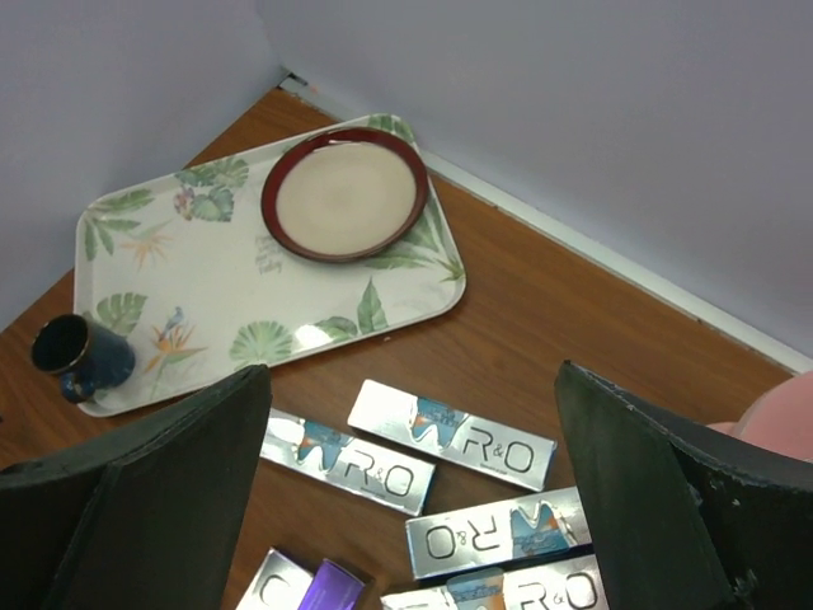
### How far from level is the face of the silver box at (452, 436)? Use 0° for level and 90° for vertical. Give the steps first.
Normal (right, down, forward): [-0.12, -0.45, -0.89]
Up: [-0.11, -0.42, -0.90]
Result: 2 deg

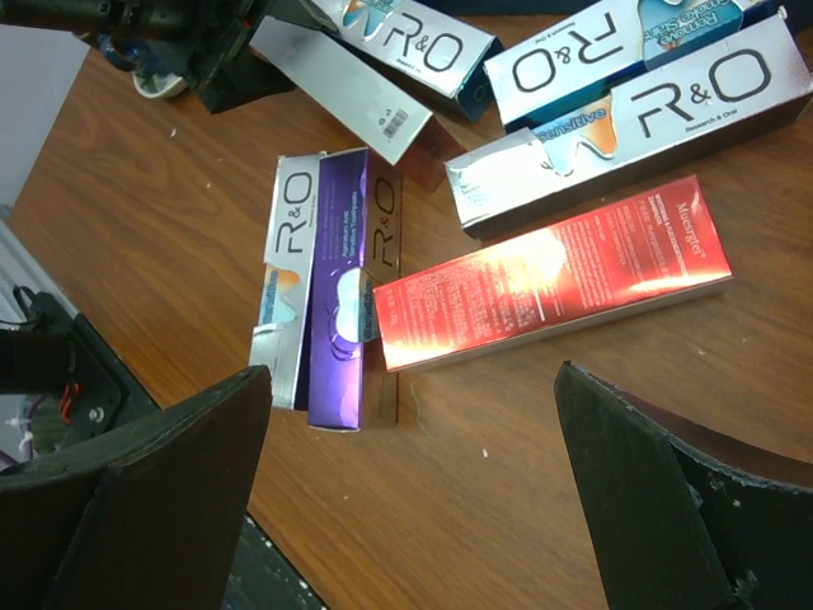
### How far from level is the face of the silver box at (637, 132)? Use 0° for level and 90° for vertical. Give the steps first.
Normal (right, down, forward): [-0.45, -0.14, -0.88]
Up: [-0.46, -0.15, -0.88]
Result: 1 deg

